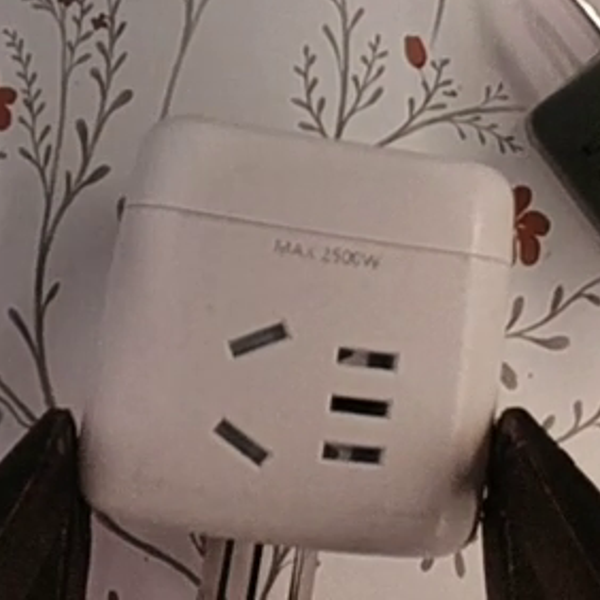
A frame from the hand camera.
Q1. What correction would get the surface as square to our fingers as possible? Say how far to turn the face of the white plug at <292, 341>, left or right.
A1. turn it 5 deg left

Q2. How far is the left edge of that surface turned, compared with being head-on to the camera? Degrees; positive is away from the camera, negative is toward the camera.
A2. -4

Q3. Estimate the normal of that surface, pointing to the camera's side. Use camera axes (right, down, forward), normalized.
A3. (0.08, -0.05, -1.00)

